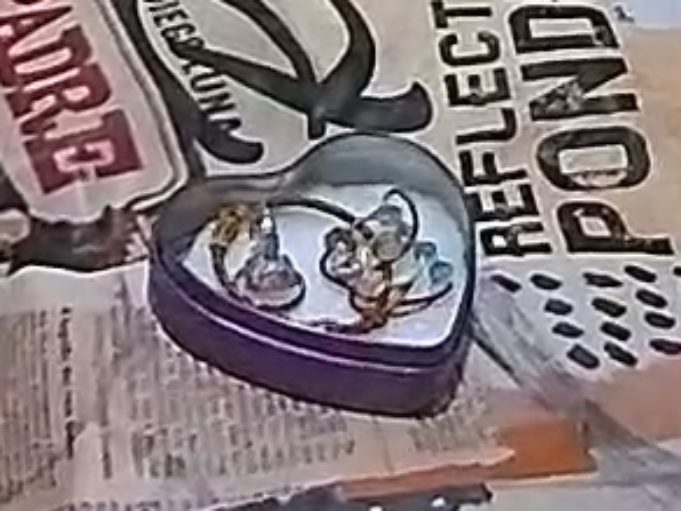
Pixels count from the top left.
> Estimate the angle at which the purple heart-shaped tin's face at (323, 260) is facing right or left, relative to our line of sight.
Right by 8 deg
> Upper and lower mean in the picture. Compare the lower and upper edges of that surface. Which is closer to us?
Lower
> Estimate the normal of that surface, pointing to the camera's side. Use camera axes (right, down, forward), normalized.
(0.12, -0.60, -0.79)
